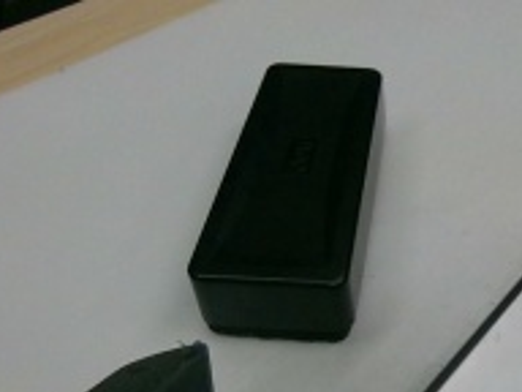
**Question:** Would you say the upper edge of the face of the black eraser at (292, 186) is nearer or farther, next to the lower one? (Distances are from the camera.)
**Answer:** farther

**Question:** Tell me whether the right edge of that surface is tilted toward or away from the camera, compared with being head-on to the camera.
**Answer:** toward

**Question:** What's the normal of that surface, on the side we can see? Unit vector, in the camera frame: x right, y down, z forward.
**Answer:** (-0.18, -0.74, -0.65)

